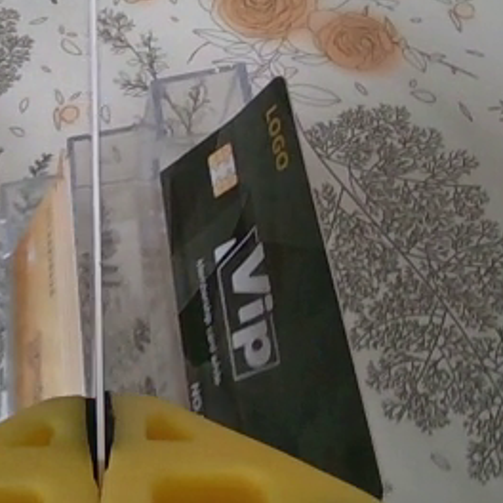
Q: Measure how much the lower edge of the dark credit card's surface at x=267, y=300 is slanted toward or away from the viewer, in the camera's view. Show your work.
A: Normal (right, down, forward): x=-0.77, y=-0.10, z=-0.63
Result: Toward by 6 degrees.
